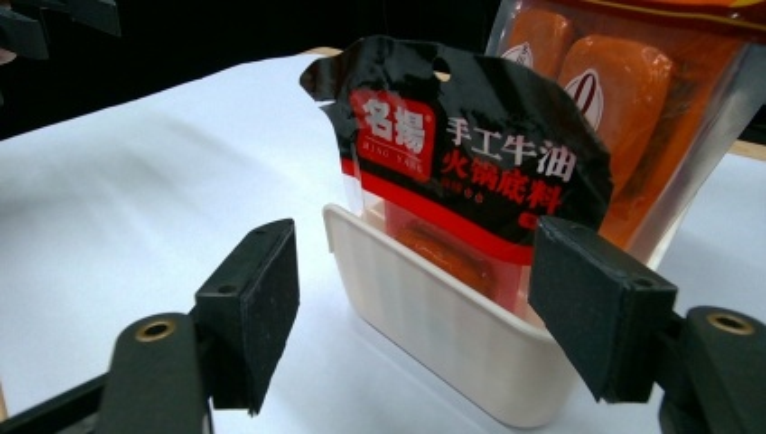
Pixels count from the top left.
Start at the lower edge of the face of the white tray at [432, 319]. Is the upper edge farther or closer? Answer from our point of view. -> closer
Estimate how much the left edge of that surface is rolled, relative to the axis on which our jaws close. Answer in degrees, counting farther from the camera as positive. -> 44
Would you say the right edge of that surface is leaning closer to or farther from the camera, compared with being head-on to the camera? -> closer
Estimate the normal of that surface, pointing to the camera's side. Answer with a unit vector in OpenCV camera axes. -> x=-0.69, y=0.55, z=-0.47
